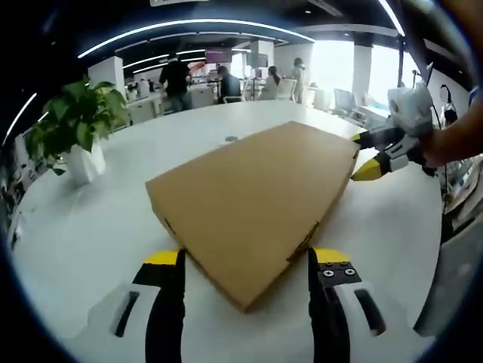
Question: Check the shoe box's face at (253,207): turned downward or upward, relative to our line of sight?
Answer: up

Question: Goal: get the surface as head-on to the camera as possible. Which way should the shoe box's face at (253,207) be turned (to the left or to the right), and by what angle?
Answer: turn it 3° left

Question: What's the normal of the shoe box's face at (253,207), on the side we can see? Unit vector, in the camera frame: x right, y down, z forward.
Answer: (-0.01, -0.78, -0.63)

